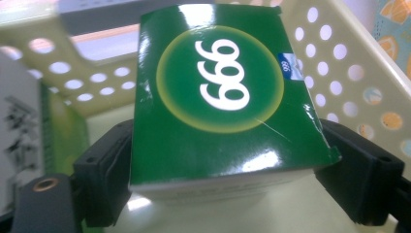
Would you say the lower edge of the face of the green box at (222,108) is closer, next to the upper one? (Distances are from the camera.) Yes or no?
yes
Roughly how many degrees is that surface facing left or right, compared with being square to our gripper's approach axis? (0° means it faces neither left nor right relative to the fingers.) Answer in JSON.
{"direction": "right", "degrees": 4}
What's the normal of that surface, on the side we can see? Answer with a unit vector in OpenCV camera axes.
x=0.05, y=-0.39, z=-0.92
